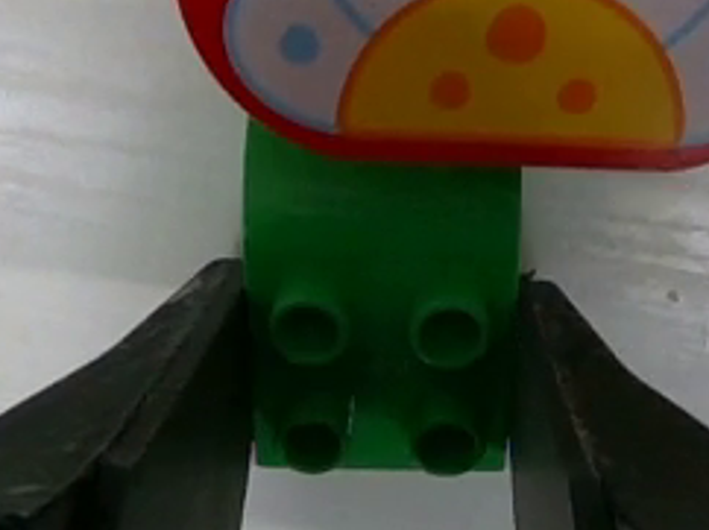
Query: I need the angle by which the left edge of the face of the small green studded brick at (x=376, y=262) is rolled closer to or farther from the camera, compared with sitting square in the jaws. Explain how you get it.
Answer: Normal (right, down, forward): (-0.13, 0.38, -0.91)
Line between the fingertips: (1.00, 0.01, -0.07)
Result: 4° farther from the camera
